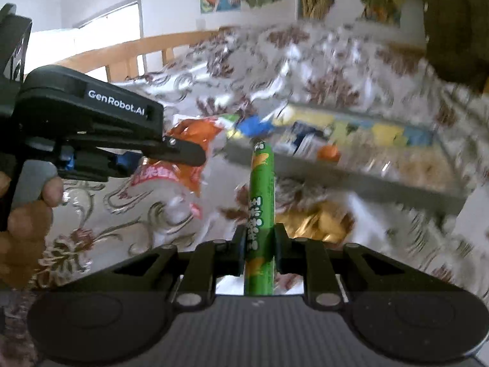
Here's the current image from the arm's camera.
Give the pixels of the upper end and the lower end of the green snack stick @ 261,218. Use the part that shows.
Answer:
263,141 and 258,295
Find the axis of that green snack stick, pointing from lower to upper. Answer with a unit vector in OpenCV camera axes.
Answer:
x=0.07, y=-0.78, z=0.63
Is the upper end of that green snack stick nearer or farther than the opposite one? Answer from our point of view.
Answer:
farther
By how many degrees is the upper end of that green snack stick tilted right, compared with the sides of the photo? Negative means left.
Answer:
2
